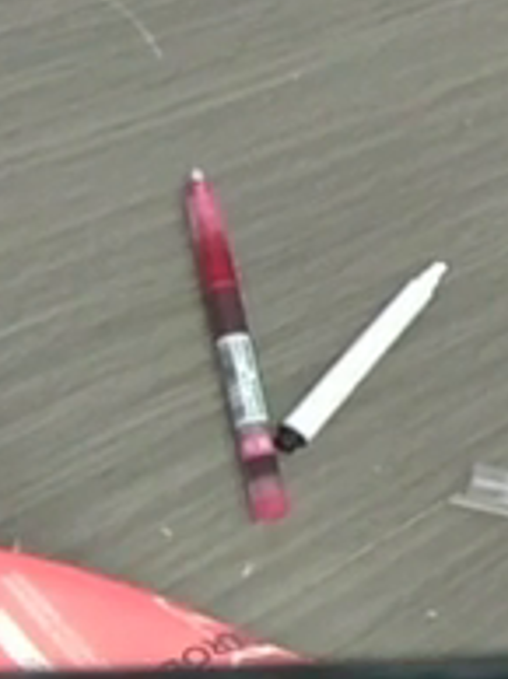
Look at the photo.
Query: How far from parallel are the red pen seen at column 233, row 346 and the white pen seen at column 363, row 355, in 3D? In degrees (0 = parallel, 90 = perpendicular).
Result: 48 degrees
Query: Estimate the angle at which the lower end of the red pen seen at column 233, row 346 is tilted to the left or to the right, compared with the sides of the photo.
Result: right by 13 degrees
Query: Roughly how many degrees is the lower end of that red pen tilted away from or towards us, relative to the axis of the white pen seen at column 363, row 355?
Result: 0 degrees
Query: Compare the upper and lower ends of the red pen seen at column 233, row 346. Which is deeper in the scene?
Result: upper
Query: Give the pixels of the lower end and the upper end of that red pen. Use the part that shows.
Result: column 272, row 521 and column 194, row 170
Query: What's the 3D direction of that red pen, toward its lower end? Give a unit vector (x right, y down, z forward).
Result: (0.19, 0.89, -0.41)
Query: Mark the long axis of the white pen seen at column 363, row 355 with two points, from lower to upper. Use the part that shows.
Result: column 279, row 450 and column 442, row 263
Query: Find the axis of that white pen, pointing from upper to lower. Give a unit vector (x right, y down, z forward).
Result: (-0.60, 0.69, -0.41)
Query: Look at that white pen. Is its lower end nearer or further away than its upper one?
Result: nearer
